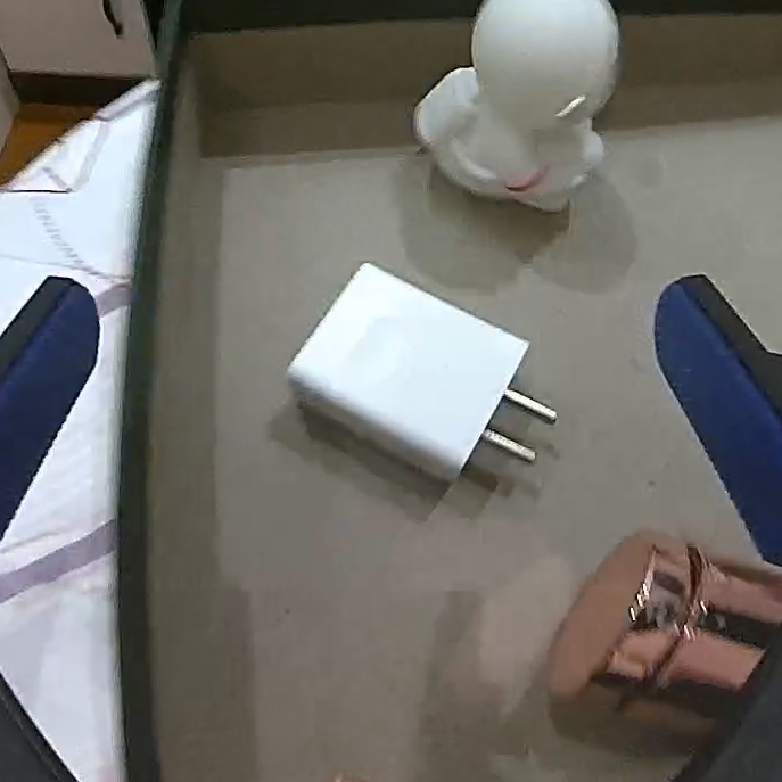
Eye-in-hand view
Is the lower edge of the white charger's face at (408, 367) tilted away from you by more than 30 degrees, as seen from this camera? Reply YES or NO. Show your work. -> Normal (right, down, forward): [0.02, -0.29, -0.96]
Result: NO
